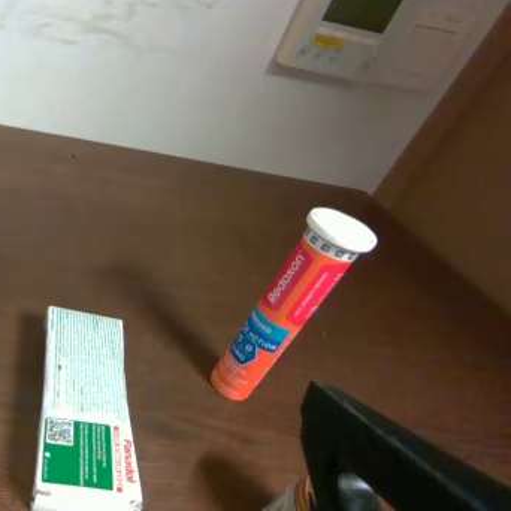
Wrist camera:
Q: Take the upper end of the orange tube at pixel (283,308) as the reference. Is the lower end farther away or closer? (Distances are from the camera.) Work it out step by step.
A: Ends: lower (222,394); upper (348,216)
Axis, upper to lower (right, down, forward): (-0.41, 0.75, 0.52)
Result: Farther away.
